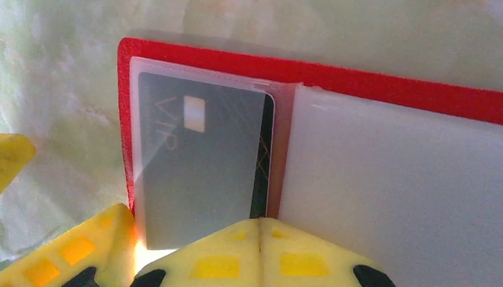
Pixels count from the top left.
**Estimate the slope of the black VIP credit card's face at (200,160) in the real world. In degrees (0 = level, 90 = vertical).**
2 degrees

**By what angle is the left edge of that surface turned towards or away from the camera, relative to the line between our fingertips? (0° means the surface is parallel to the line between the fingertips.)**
away by 30 degrees

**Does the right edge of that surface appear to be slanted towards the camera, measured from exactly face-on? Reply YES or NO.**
YES

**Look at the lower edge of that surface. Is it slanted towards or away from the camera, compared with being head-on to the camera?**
away

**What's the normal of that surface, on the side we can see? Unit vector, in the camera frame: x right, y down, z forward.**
(-0.51, 0.29, -0.81)

